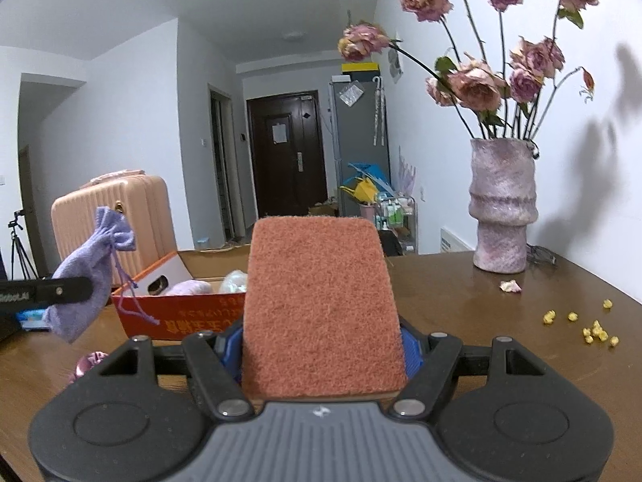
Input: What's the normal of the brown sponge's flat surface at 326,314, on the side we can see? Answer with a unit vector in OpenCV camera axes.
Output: (0.08, -0.64, -0.76)
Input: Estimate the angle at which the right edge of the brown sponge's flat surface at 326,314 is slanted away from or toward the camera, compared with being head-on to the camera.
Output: 6 deg away
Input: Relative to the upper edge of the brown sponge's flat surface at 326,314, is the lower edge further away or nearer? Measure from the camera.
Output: nearer
